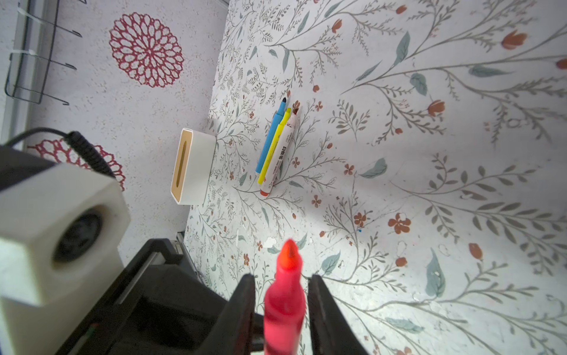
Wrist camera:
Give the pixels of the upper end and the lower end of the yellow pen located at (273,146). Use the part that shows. (288,107) and (258,183)
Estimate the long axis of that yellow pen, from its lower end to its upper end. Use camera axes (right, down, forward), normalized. x=0.40, y=-0.89, z=-0.23
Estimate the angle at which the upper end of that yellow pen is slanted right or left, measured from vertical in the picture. 22 degrees right
